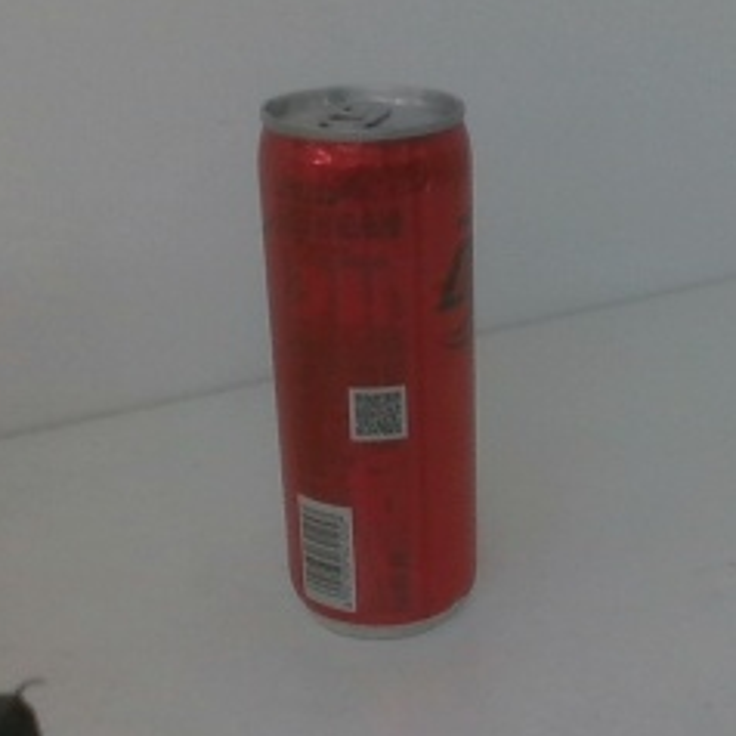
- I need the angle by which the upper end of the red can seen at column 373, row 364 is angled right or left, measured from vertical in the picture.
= 1° left
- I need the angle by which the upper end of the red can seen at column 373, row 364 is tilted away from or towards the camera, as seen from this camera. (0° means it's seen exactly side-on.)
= 25° towards
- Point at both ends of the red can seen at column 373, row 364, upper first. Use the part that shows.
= column 366, row 87 and column 379, row 635
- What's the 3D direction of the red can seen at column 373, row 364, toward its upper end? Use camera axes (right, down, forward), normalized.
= [-0.02, -0.91, -0.40]
